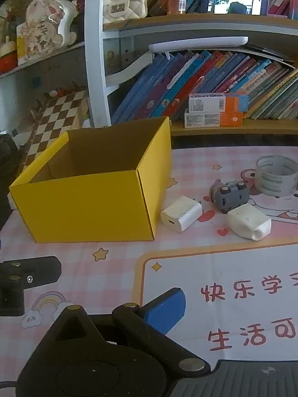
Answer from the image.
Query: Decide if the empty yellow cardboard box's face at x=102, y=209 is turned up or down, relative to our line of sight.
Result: down
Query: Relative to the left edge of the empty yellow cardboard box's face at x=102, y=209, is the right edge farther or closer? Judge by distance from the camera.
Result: closer
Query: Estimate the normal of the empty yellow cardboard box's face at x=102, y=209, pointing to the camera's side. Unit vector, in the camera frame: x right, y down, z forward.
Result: x=-0.20, y=0.58, z=-0.79
